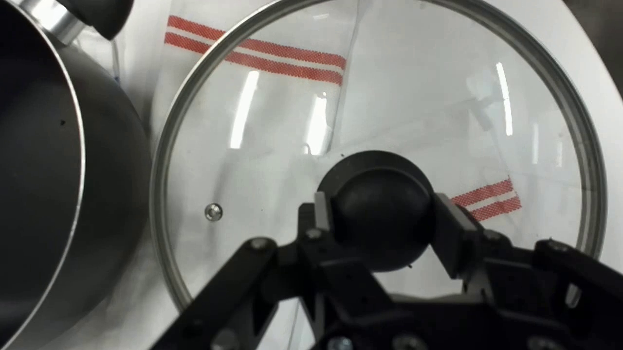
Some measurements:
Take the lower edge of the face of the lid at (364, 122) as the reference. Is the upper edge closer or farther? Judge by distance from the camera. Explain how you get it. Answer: Normal (right, down, forward): x=-0.01, y=-0.10, z=-0.99
Result: Farther.
